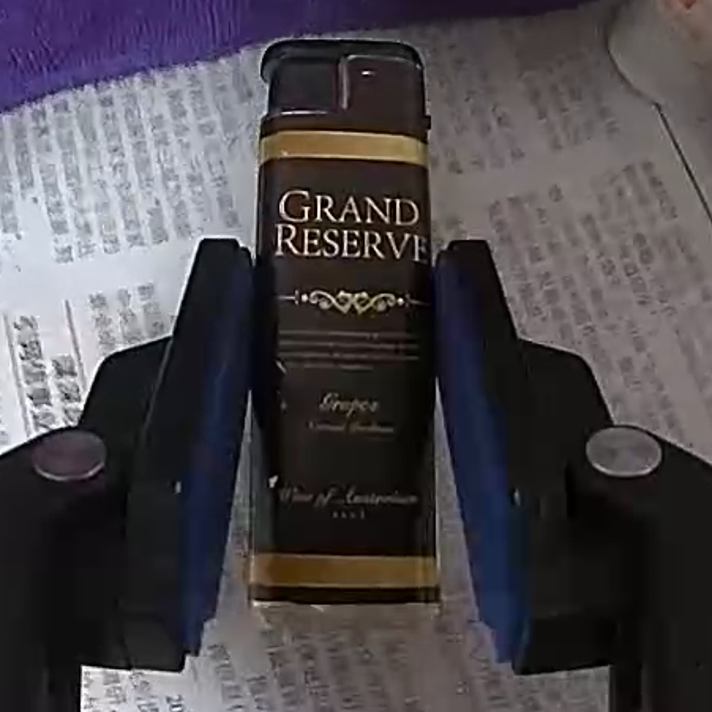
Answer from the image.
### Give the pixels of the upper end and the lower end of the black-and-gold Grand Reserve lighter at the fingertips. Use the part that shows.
347,37 and 349,605

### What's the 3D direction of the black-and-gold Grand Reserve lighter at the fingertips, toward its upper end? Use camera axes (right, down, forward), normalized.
[-0.01, -0.99, 0.17]

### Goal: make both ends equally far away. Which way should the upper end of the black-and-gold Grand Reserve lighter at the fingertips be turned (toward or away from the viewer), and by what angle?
Turn it toward the viewer by 13°

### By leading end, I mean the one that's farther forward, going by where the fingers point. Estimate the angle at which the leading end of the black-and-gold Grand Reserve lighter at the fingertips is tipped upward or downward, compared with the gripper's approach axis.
Upward by 45°

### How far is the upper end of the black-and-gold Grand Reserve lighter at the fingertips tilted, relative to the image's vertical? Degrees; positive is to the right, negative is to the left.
0

